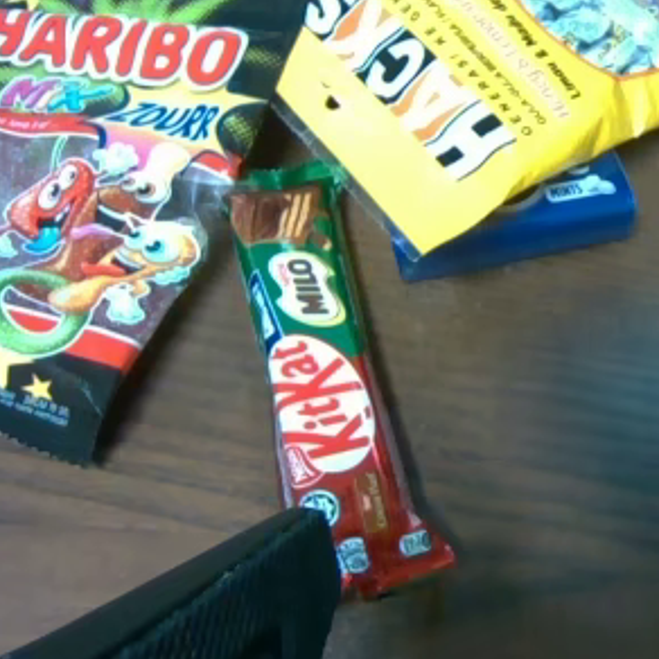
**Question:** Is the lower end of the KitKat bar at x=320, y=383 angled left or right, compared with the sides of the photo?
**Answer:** right

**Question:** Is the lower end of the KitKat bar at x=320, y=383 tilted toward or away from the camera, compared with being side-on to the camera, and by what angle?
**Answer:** toward the camera by 31 deg

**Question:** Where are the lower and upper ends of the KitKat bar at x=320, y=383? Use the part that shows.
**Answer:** x=378, y=595 and x=263, y=171

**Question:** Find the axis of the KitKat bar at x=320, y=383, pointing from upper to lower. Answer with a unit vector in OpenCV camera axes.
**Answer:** (0.22, 0.82, -0.53)

